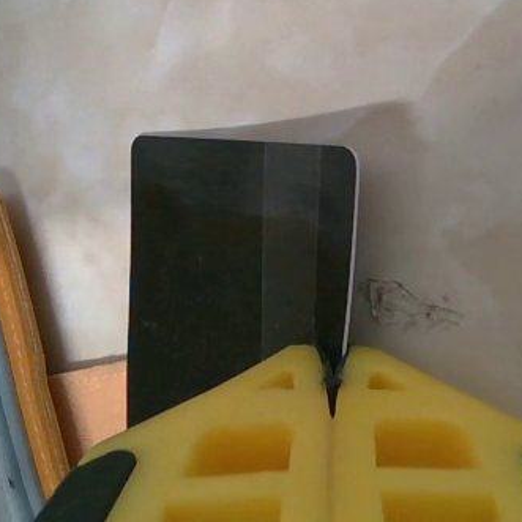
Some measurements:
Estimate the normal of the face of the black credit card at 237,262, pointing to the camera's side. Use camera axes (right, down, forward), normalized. x=-0.53, y=0.16, z=-0.83
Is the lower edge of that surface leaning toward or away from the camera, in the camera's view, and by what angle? away by 12 degrees
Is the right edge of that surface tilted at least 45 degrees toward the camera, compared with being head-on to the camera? no
